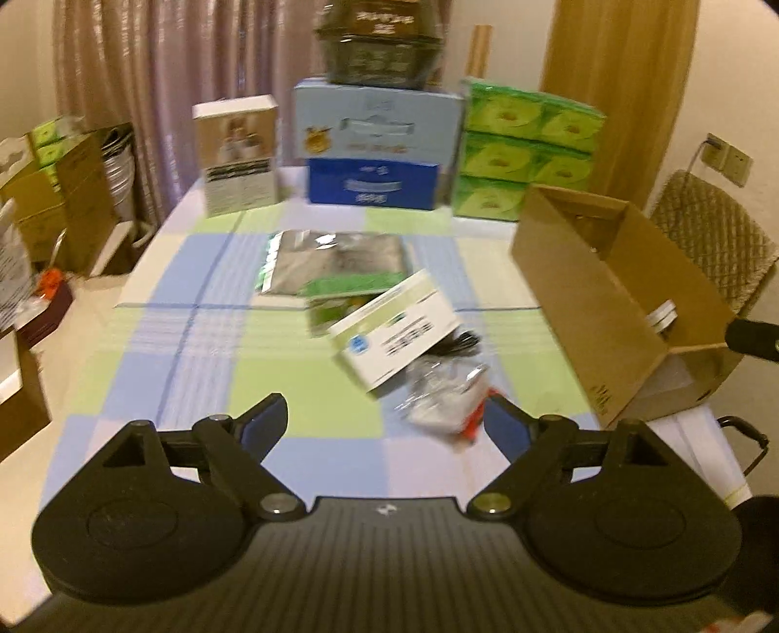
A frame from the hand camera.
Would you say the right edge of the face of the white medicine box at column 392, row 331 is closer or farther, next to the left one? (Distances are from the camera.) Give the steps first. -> Normal (right, down, forward): x=0.26, y=-0.28, z=-0.93
Result: farther
